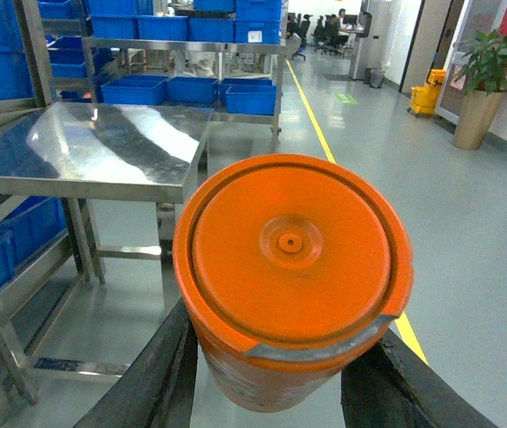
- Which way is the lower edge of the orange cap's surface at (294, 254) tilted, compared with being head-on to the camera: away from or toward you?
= Toward.
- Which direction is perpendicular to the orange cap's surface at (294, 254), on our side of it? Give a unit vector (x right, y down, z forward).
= (0.07, -0.36, -0.93)
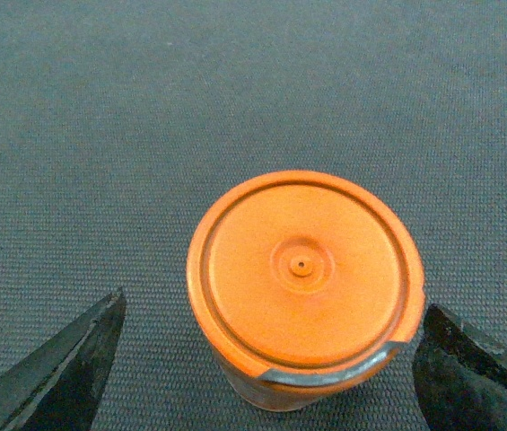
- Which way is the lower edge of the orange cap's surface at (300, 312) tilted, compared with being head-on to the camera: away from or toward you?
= Toward.
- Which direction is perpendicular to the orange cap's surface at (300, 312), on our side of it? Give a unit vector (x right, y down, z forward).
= (0.04, -0.47, -0.88)
